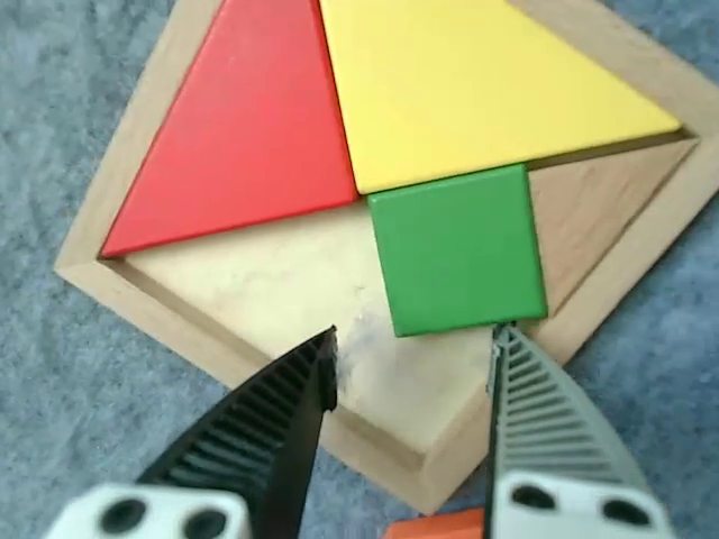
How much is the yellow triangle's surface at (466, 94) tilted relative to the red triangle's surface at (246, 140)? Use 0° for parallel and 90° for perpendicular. 1 deg.
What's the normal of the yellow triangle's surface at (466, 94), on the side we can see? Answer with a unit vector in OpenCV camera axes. (-0.15, 0.19, -0.97)
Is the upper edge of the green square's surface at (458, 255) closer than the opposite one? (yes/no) Yes.
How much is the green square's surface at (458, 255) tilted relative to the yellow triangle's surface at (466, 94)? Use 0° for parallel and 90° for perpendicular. 2 deg.
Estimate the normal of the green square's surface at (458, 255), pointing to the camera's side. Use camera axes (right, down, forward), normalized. (-0.15, 0.22, -0.96)
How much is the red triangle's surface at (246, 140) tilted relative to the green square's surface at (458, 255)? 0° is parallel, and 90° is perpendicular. 1 deg.
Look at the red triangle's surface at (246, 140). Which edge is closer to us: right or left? Right.
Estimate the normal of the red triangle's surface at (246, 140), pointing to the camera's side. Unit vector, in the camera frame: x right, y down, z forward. (-0.16, 0.20, -0.97)
